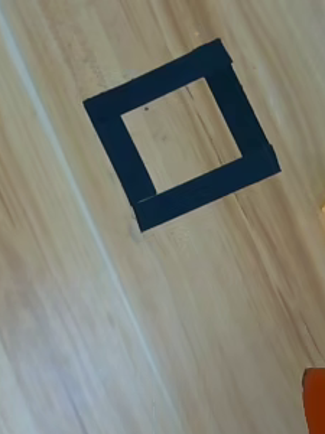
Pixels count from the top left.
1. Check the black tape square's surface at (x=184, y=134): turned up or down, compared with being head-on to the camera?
up
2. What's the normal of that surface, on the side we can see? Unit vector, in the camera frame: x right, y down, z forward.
[-0.01, -0.26, -0.96]
